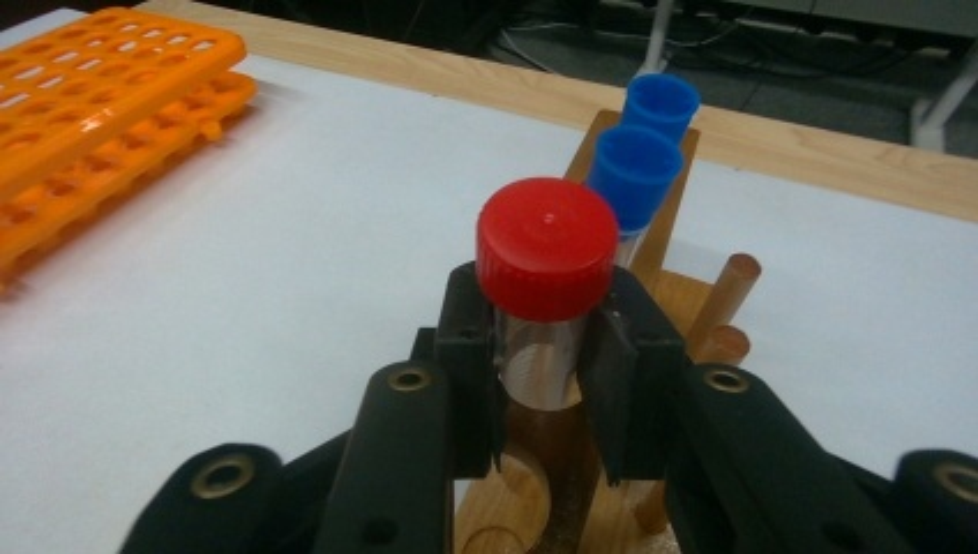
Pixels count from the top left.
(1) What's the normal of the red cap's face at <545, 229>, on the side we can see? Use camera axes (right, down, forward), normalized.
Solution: [-0.07, -0.61, -0.79]
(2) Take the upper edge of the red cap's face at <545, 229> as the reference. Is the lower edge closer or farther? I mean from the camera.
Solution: Closer.
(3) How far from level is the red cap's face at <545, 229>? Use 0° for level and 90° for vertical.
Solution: 4 degrees.
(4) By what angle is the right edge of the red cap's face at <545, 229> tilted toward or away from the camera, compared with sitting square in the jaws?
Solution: Toward the camera by 5 degrees.
